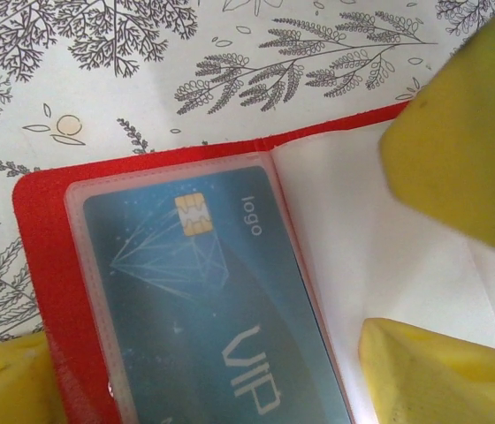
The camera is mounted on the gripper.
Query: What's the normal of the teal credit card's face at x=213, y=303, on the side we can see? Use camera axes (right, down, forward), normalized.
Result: x=0.38, y=-0.24, z=-0.89
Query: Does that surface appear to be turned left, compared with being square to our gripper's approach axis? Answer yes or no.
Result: No.
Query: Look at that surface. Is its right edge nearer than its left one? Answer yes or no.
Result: No.
